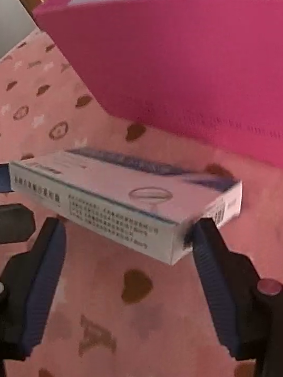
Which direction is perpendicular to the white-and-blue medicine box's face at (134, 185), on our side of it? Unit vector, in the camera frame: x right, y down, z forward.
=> (0.02, -0.93, -0.36)
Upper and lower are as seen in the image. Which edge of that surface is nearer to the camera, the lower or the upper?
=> the lower edge
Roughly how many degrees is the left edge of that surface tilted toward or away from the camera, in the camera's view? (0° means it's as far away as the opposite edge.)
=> 1° toward the camera
